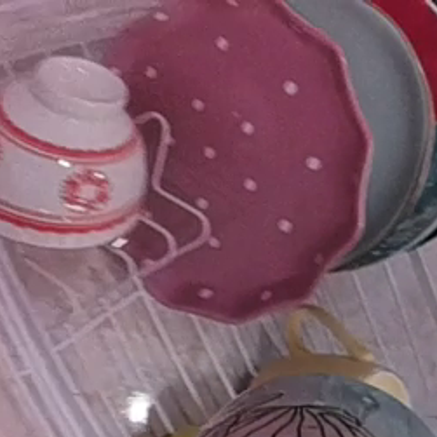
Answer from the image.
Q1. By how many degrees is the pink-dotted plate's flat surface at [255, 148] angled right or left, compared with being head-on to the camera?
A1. Left by 26°.

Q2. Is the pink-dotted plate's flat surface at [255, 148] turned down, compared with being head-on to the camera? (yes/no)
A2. Yes.

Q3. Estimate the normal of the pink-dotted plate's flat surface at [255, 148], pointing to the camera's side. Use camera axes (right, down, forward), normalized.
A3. x=-0.48, y=0.25, z=-0.84

